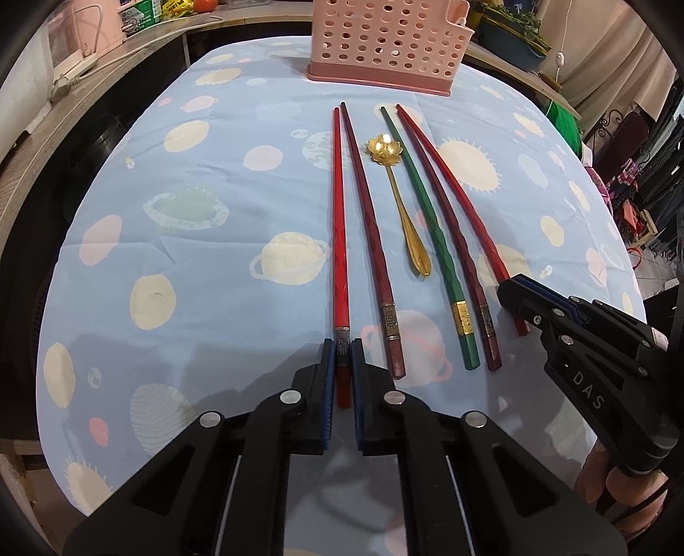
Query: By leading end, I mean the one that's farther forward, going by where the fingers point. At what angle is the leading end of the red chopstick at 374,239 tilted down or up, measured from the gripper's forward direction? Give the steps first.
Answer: Ends: upper 342,102; lower 398,379
Axis, lower to upper (right, down, forward): (-0.12, -0.92, 0.38)
Fingers: (-0.01, -0.27, 0.96)
Result: Up by 52°
